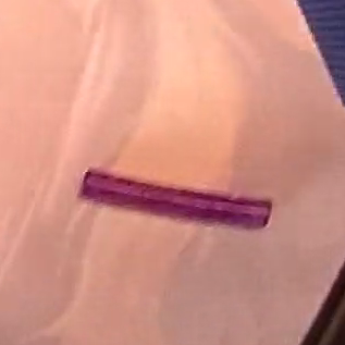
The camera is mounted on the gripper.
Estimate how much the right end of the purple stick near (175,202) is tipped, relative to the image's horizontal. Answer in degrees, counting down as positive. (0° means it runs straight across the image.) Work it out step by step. Ends: right (270,216); left (81,182)
Result: 10
